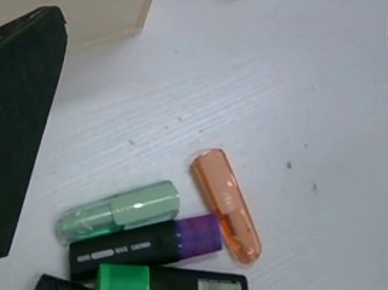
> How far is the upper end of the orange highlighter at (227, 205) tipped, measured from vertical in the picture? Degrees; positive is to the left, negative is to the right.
24
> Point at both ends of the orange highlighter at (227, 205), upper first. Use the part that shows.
(204, 152) and (253, 262)
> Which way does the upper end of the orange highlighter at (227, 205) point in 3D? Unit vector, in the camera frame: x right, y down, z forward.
(-0.42, -0.89, 0.16)
